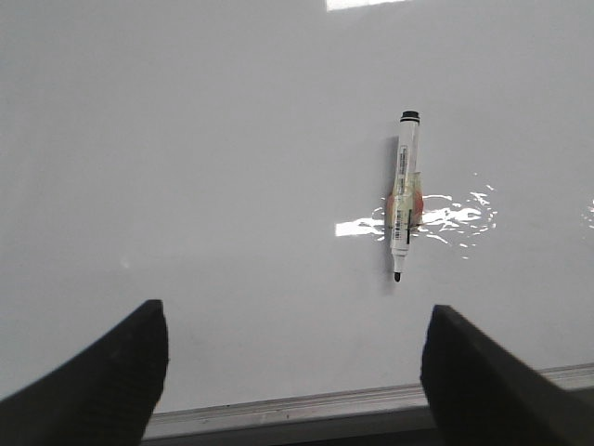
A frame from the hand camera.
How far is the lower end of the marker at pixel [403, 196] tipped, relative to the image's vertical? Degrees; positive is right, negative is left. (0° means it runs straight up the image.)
-4
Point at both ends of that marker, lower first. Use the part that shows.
[397, 281] and [410, 110]
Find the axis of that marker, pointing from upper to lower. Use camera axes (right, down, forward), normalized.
x=-0.09, y=1.00, z=-0.03
